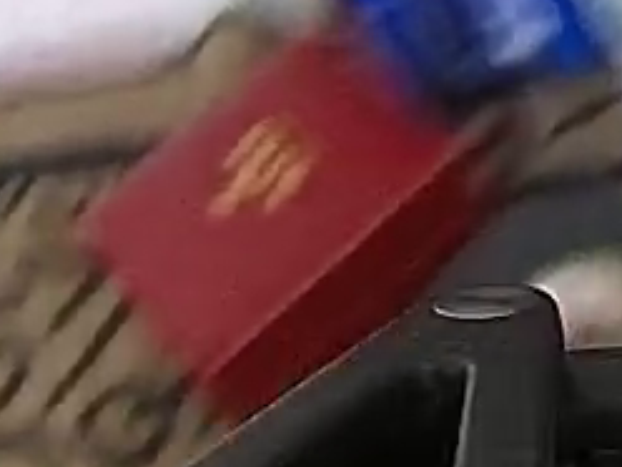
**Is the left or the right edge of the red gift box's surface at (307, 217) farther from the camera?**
the left edge

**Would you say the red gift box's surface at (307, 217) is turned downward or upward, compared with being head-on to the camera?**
upward

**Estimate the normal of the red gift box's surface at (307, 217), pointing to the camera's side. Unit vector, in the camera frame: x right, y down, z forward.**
[-0.39, -0.60, -0.70]

